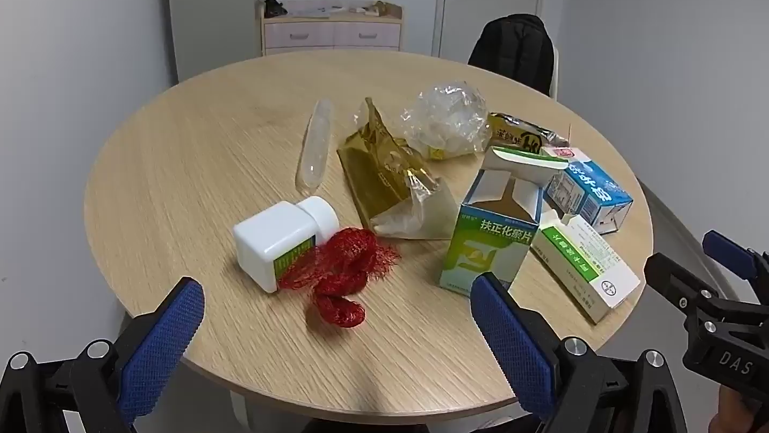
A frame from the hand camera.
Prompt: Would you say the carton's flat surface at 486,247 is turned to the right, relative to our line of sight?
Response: no

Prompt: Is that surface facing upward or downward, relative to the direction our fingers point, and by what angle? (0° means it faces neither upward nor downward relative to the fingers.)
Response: 20° down

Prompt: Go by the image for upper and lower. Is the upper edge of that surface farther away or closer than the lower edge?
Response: closer

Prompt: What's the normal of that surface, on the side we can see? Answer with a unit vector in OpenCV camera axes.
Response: x=-0.36, y=0.56, z=-0.75

